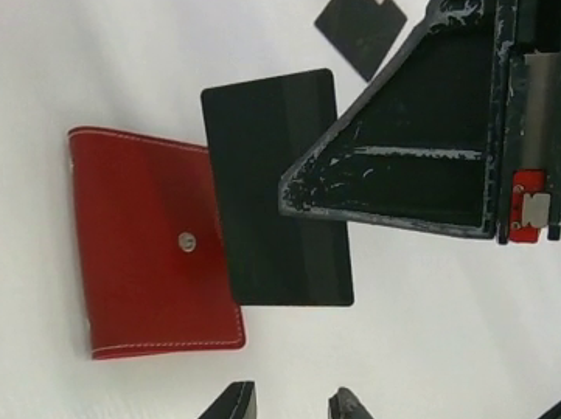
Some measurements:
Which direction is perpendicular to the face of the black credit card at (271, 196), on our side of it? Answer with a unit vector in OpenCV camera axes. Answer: (-0.38, 0.09, -0.92)
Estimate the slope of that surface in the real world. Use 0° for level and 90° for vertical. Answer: 63°
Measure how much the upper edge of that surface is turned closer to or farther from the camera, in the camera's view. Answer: Closer by 4°
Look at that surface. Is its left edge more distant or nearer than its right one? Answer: More distant
